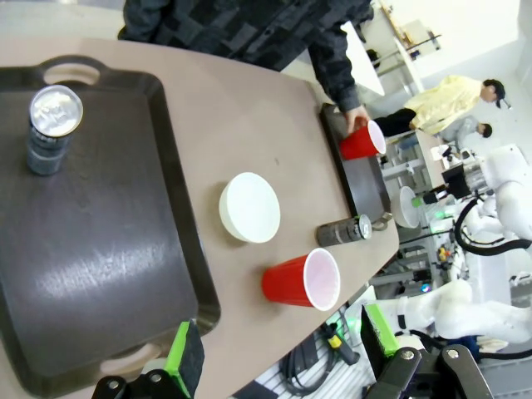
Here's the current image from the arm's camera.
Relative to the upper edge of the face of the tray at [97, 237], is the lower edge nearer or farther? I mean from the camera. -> nearer
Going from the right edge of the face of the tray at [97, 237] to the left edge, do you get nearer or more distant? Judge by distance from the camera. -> nearer
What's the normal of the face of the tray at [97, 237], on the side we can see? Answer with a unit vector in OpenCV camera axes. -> [0.71, -0.24, -0.66]
